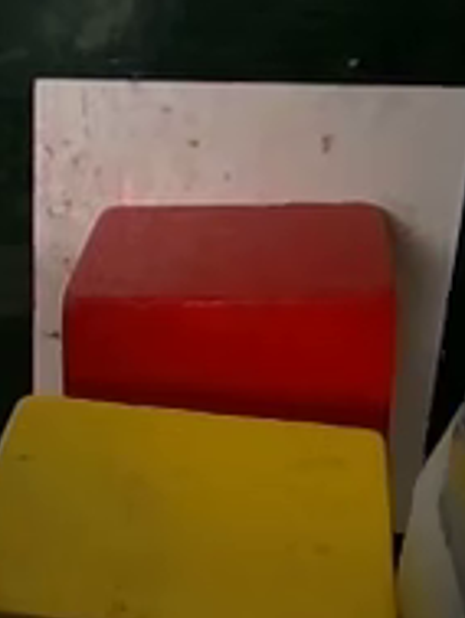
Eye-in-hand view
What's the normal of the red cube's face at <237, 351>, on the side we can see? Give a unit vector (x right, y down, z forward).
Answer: x=-0.03, y=0.28, z=-0.96
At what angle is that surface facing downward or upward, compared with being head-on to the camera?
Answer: Down by 18 deg.
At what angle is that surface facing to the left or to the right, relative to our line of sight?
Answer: Left by 2 deg.
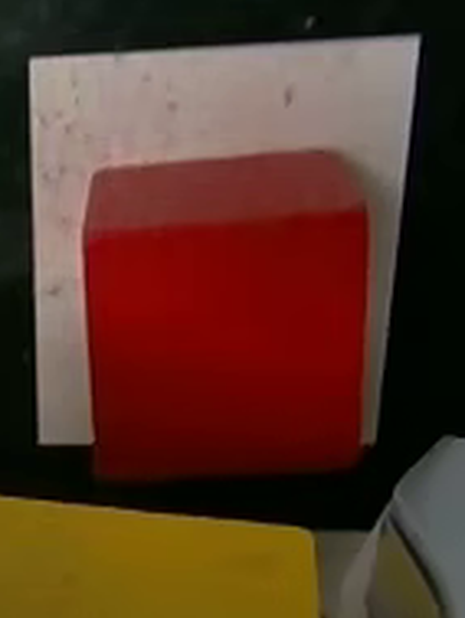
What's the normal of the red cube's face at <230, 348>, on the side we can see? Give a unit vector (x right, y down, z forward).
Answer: x=0.07, y=0.38, z=-0.92
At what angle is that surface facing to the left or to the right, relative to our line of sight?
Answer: Right by 4 deg.
